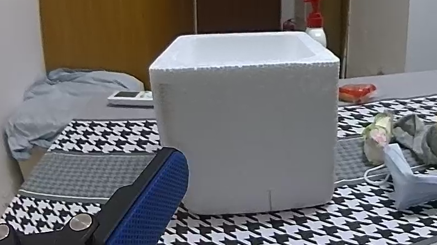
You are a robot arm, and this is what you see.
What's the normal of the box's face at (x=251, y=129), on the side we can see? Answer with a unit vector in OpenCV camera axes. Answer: x=-0.04, y=0.41, z=-0.91
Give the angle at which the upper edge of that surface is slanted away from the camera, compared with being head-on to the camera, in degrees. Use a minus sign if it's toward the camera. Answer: -25
